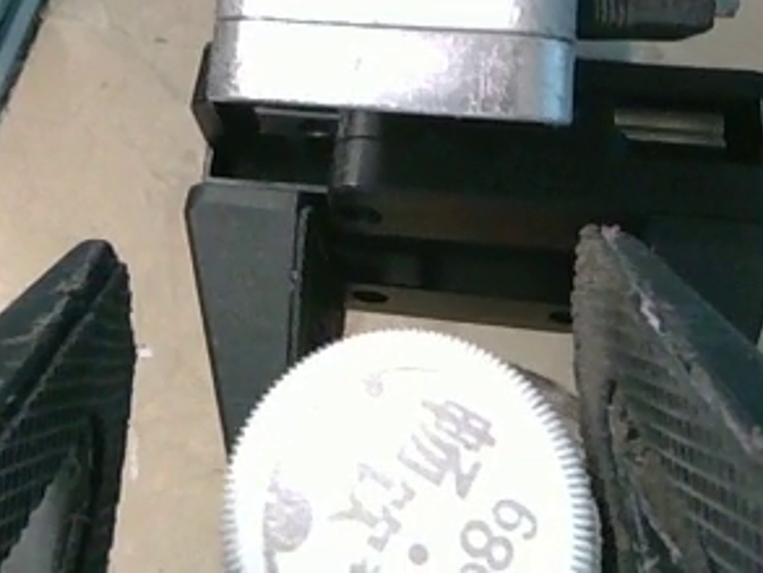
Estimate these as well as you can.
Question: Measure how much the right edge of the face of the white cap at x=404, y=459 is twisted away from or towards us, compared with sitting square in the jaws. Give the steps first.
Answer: Normal (right, down, forward): x=-0.05, y=-0.32, z=-0.95
Line between the fingertips: x=1.00, y=-0.01, z=0.02
Result: 4 degrees towards

